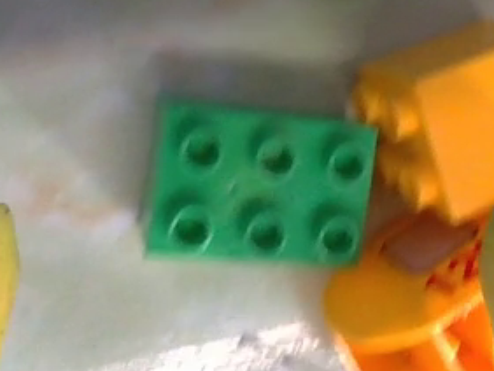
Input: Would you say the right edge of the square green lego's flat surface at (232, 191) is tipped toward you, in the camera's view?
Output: No
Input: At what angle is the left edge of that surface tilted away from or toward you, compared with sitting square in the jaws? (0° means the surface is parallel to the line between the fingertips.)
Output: Toward me by 14°
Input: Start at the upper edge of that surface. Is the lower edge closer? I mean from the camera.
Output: No
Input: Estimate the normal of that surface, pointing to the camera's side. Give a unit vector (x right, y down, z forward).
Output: [0.24, 0.26, -0.93]
